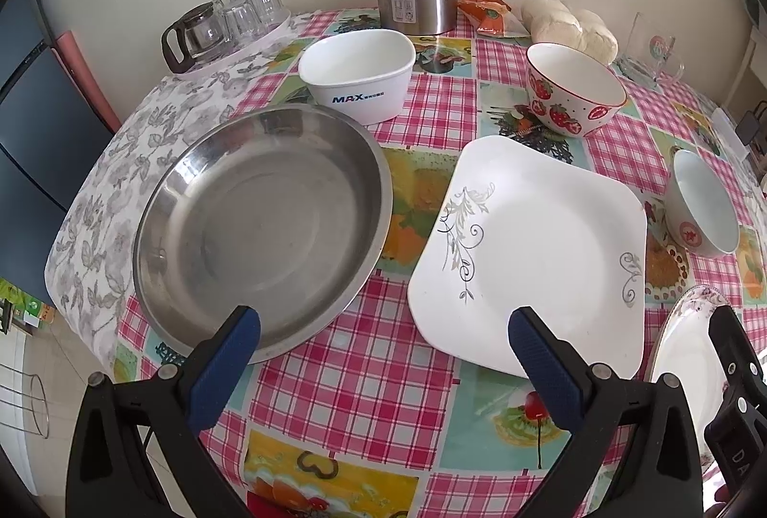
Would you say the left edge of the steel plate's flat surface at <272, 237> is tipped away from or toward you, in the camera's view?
Away
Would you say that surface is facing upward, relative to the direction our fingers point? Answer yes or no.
Yes
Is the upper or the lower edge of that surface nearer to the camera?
Lower
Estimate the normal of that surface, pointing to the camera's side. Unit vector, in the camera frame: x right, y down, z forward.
(-0.09, -0.38, -0.92)
